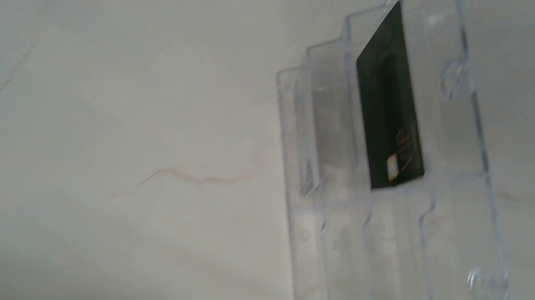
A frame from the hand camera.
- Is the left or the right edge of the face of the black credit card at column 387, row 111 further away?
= Left.
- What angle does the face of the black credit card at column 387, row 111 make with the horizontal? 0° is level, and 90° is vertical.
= 71 degrees.
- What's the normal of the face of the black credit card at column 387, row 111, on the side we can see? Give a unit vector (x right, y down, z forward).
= x=-0.99, y=0.03, z=-0.10
